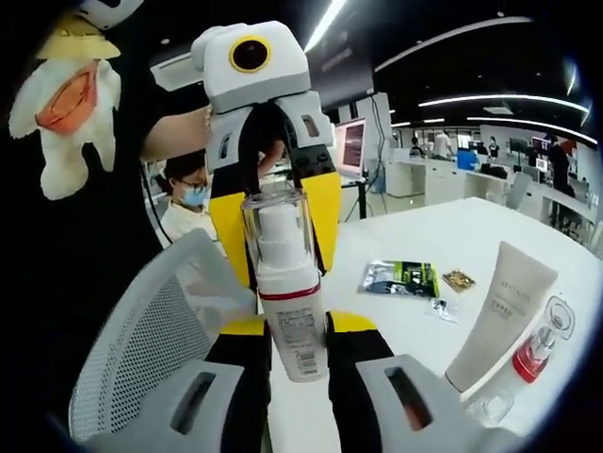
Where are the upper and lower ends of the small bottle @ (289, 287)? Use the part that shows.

(271, 191) and (310, 381)

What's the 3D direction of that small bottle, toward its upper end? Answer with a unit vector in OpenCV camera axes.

x=-0.16, y=-0.97, z=-0.19

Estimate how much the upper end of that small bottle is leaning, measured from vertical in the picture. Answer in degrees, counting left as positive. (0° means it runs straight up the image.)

12

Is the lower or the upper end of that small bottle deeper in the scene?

the lower end

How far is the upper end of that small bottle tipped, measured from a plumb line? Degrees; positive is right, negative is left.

-1

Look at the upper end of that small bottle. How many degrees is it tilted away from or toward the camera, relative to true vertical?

away from the camera by 10 deg

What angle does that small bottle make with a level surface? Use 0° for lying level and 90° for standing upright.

80 deg

